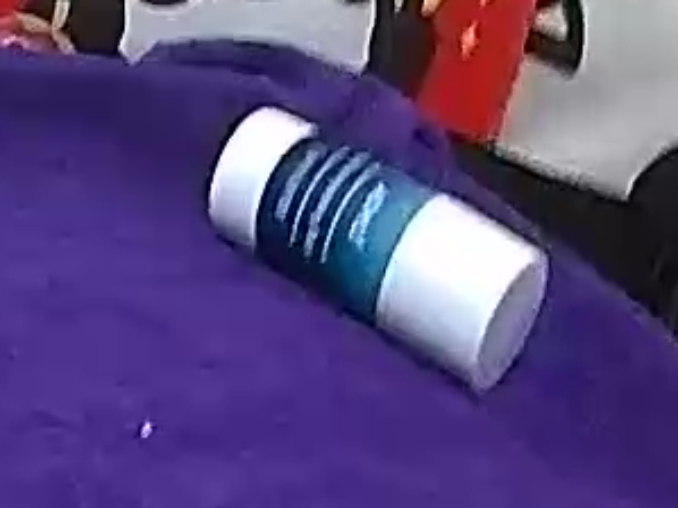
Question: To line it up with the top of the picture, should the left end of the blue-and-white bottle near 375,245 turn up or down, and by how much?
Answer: turn it down by 30 degrees

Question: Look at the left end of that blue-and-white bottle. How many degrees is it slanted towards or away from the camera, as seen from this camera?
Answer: away from the camera by 21 degrees

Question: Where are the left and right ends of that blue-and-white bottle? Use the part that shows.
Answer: 216,159 and 528,339

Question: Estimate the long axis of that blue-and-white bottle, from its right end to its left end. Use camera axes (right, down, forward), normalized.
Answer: [-0.82, -0.43, 0.37]

